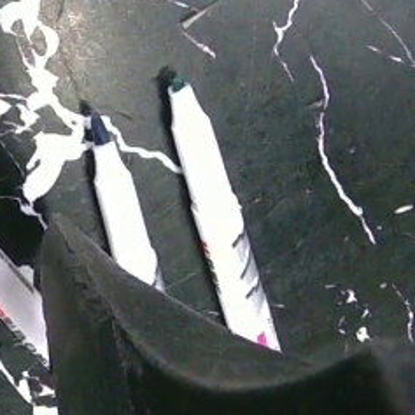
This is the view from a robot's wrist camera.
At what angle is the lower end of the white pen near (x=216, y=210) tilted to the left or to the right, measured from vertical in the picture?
16° right
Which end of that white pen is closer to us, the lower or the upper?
upper
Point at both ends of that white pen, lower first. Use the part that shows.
(x=258, y=353) and (x=177, y=78)
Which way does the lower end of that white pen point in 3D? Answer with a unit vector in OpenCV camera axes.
(0.23, 0.84, 0.48)
